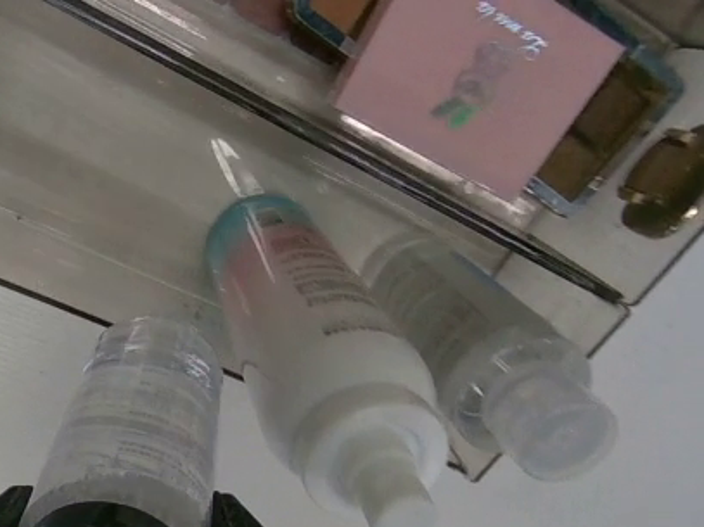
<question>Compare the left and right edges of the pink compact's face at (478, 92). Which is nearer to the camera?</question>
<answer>Left.</answer>
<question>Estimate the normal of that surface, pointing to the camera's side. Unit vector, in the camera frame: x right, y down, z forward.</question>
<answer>[0.31, 0.37, -0.87]</answer>
